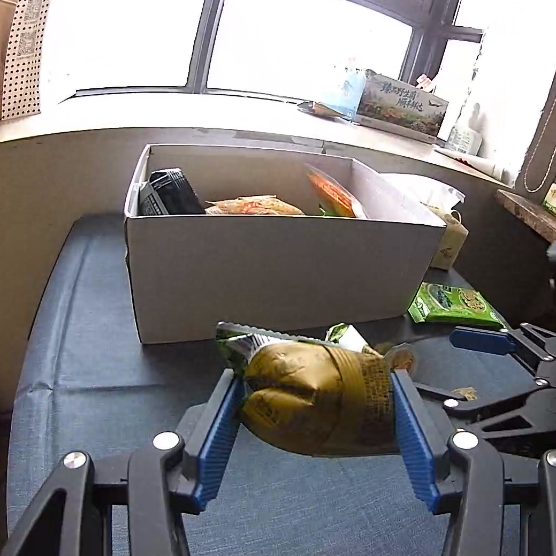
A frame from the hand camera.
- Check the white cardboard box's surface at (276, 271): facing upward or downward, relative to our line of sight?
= downward
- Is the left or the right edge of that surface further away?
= the right edge
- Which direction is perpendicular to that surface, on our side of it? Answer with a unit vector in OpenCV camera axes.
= (0.30, 0.59, -0.75)
